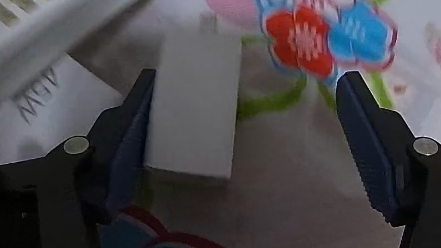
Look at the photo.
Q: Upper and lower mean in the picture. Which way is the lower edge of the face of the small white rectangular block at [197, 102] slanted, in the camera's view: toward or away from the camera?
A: Toward.
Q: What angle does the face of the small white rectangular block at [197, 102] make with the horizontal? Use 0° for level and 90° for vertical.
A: 2 degrees.
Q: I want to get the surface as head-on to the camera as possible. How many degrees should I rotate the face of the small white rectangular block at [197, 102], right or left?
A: Turn it right by 6 degrees.
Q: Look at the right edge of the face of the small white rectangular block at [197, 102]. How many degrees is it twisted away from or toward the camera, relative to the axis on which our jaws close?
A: Away by 2 degrees.
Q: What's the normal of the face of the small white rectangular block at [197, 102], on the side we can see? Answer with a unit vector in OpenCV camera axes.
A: x=-0.04, y=-0.28, z=-0.96
